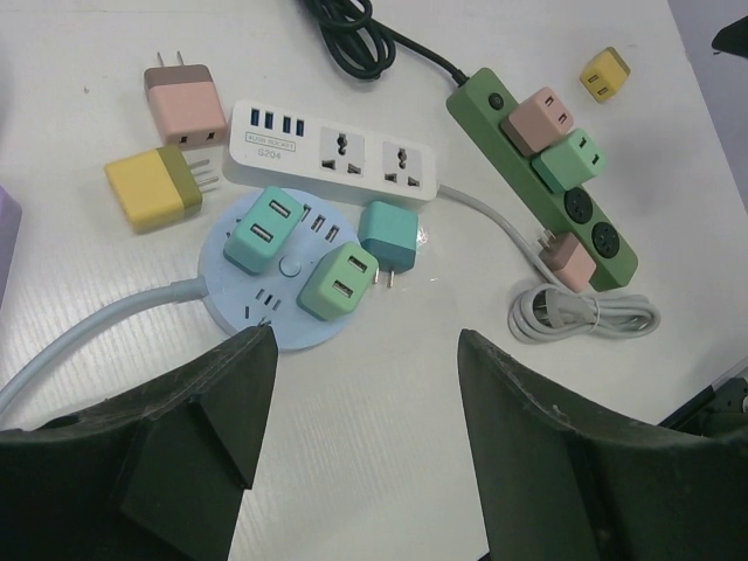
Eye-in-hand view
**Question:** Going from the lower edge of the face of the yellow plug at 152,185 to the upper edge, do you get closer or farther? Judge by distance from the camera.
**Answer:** Farther

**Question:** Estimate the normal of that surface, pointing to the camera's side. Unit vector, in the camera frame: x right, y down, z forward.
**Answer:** [0.38, -0.16, -0.91]

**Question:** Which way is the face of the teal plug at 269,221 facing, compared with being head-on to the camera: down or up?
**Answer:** Up

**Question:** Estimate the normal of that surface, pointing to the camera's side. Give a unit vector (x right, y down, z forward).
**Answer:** [0.40, -0.20, -0.89]

